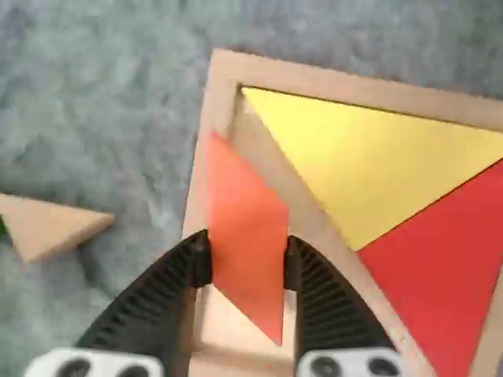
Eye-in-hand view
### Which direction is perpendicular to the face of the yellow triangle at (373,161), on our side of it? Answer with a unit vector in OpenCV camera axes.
[-0.09, 0.11, -0.99]

